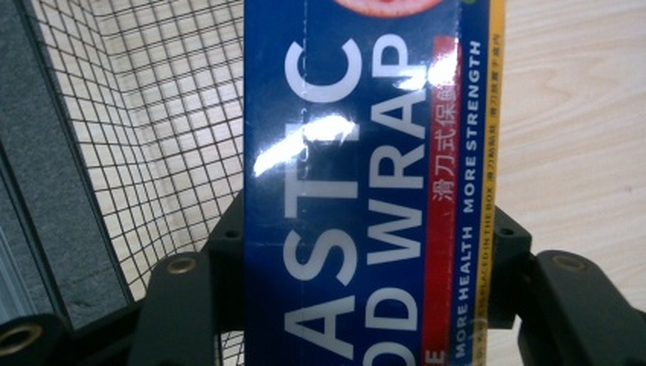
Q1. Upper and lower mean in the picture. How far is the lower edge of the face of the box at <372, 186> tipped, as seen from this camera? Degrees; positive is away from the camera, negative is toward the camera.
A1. 7

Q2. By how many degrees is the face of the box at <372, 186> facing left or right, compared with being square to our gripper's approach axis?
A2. 3 degrees left

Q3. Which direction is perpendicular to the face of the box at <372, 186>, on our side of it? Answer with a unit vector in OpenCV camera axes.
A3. (-0.05, 0.11, -0.99)

